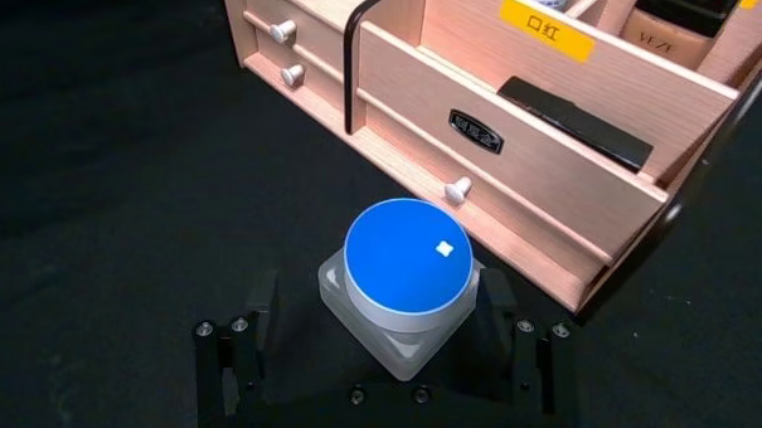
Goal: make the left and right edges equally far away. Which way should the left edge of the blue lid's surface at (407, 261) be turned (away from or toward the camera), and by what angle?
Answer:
turn it away from the camera by 4°
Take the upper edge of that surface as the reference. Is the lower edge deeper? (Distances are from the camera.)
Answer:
nope
